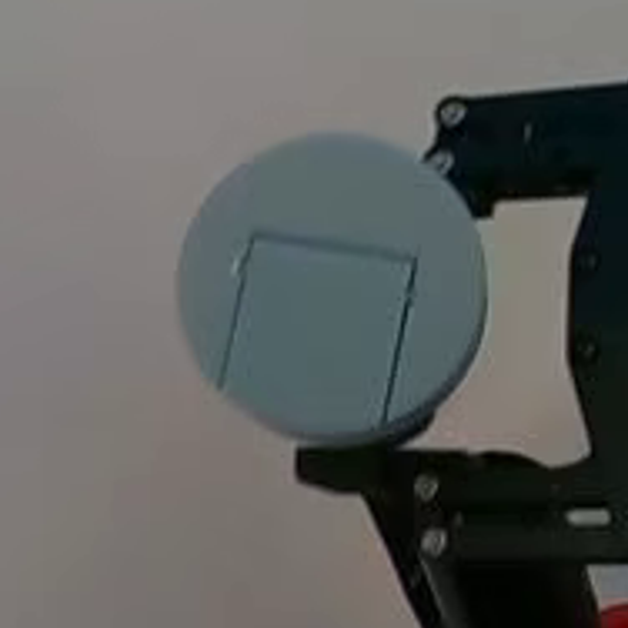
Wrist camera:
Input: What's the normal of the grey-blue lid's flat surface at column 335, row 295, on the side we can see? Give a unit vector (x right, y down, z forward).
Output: [-0.12, -0.14, -0.98]
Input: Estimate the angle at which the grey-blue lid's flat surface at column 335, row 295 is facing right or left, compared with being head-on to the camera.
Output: left by 6°
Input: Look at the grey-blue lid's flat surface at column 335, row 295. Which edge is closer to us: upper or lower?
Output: lower
